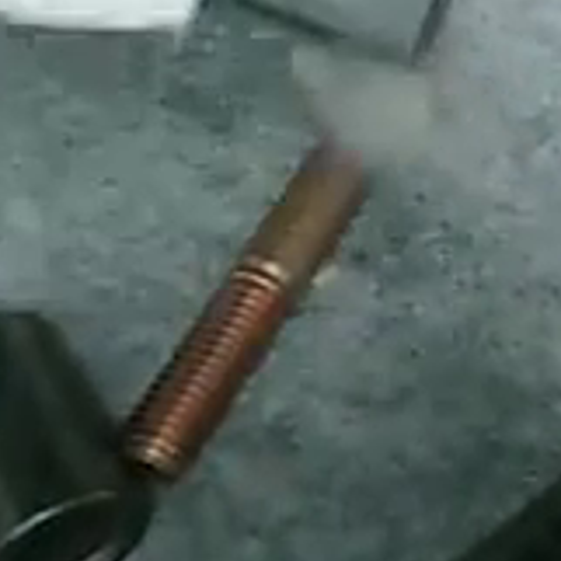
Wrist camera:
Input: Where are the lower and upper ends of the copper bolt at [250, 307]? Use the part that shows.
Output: [142, 470] and [351, 156]
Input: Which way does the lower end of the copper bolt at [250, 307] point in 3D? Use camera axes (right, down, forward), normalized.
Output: x=-0.46, y=0.79, z=-0.40
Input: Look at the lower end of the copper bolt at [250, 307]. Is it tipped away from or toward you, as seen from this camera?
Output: toward
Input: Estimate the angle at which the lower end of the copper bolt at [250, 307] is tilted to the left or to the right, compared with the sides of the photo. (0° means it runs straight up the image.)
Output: 34 deg left
